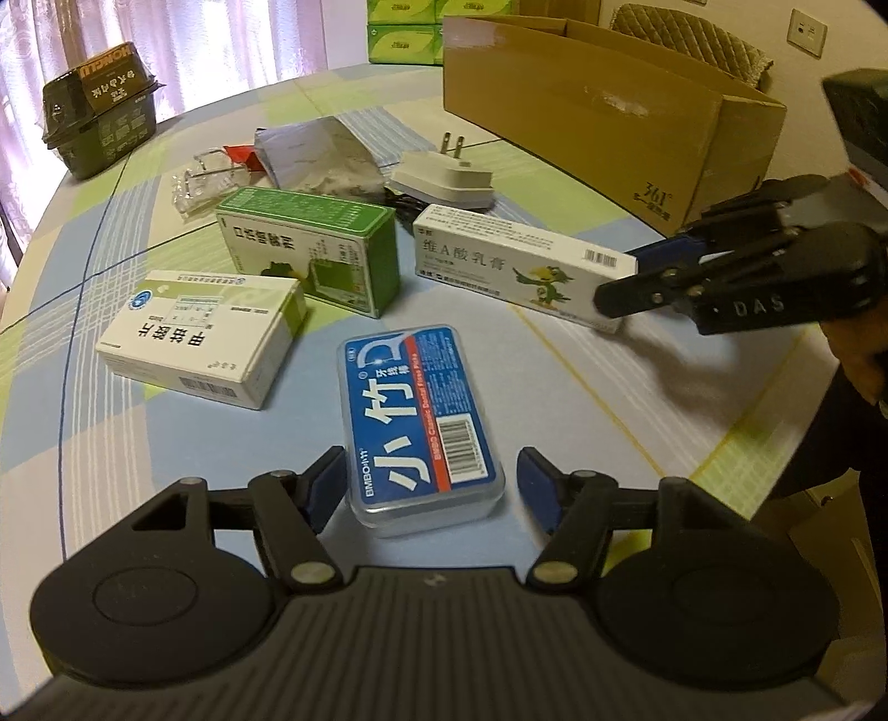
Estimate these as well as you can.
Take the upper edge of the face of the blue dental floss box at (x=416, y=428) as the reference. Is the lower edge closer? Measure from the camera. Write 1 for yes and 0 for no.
1

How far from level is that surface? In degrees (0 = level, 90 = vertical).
5°

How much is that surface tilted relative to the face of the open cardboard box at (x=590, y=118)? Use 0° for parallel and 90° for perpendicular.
84°

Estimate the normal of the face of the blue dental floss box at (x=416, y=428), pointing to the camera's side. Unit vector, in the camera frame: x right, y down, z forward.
[0.04, -0.66, -0.75]

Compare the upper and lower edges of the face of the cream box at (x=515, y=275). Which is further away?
The lower edge

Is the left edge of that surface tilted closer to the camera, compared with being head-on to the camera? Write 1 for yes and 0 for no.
0

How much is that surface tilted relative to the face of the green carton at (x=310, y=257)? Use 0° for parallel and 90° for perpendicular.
1°

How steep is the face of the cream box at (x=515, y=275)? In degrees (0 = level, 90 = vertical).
87°

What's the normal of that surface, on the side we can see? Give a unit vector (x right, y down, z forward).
[-0.37, 0.71, -0.60]

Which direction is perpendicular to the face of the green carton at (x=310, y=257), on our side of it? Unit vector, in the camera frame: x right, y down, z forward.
[-0.39, 0.71, -0.59]

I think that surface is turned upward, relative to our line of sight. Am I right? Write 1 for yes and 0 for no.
0

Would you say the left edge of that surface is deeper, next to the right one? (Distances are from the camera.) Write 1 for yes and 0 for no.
1

